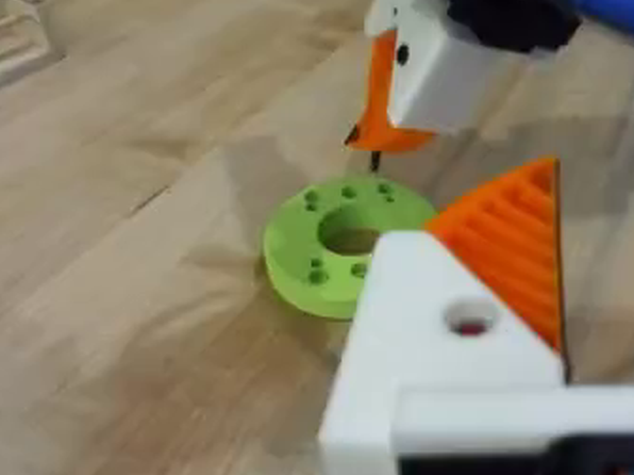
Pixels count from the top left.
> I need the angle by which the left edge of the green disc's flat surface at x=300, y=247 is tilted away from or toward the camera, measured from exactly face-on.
9° away from the camera
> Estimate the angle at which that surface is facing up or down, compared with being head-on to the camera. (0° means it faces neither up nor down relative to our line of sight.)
43° up
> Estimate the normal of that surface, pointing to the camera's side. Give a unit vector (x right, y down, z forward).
[-0.10, -0.69, -0.72]
